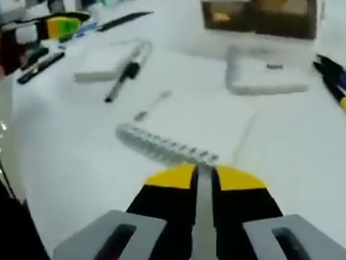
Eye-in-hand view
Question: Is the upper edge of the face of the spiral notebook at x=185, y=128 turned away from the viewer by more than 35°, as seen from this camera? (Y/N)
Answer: Y

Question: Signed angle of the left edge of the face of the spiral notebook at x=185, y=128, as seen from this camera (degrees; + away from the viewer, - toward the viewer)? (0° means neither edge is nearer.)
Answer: 5

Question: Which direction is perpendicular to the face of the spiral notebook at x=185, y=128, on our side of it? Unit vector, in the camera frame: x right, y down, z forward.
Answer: (-0.08, -0.79, -0.61)

